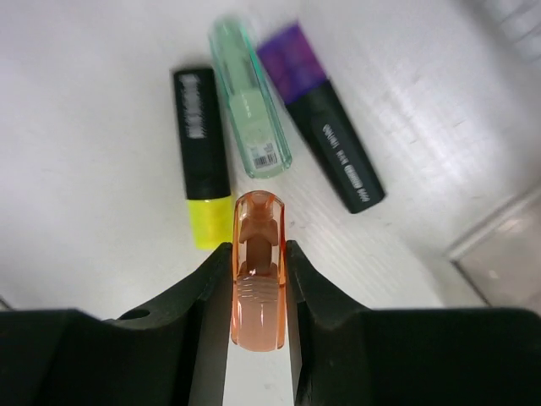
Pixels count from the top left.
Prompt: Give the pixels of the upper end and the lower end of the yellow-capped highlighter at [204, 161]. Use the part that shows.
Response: [193, 67] and [215, 248]

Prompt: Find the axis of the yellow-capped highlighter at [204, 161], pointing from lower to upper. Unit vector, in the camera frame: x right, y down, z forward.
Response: [-0.07, -0.96, -0.26]

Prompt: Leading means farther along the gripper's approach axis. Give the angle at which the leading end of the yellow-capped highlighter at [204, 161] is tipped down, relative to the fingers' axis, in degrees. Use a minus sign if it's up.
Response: -56

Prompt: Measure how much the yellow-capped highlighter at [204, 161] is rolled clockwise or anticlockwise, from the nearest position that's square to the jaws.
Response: anticlockwise by 4 deg

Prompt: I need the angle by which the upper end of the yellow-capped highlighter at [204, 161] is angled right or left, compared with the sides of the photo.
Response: left by 7 deg

